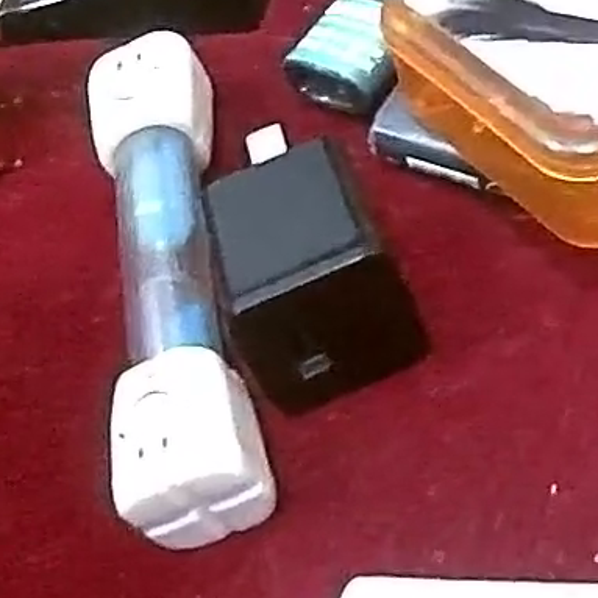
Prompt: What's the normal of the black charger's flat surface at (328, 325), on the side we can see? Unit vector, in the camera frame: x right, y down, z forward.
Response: [0.18, 0.67, -0.72]

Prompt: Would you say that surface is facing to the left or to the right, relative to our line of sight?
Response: to the right

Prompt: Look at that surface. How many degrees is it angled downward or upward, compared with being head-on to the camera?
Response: 44° downward

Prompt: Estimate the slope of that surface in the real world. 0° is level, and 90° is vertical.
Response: 82°

